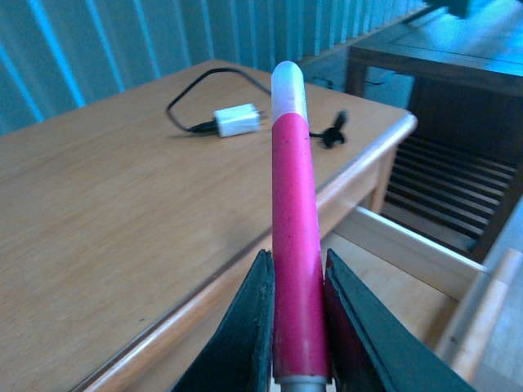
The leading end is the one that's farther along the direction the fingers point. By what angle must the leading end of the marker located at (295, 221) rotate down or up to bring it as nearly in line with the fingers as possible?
Turn it down by 20°.

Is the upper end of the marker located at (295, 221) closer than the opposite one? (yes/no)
No.

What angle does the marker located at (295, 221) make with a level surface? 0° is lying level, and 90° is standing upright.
10°.

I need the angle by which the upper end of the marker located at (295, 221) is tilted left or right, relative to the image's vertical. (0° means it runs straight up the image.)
Left by 3°.

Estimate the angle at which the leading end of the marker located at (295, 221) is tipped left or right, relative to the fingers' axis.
Right by 1°.

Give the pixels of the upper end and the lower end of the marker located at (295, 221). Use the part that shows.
(286, 61) and (303, 391)

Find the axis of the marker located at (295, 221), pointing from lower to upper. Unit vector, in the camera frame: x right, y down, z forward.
[0.02, -0.76, 0.65]

